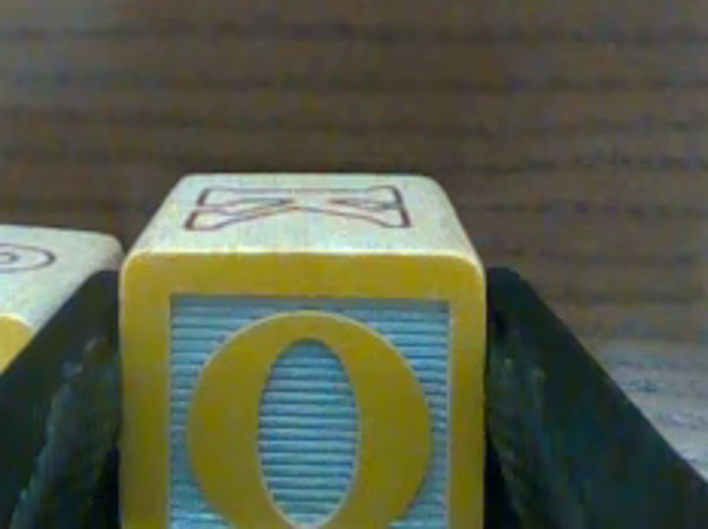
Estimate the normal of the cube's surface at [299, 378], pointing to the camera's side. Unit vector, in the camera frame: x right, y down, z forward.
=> [0.02, 0.24, -0.97]
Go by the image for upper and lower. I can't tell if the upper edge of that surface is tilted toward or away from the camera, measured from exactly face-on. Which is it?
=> toward
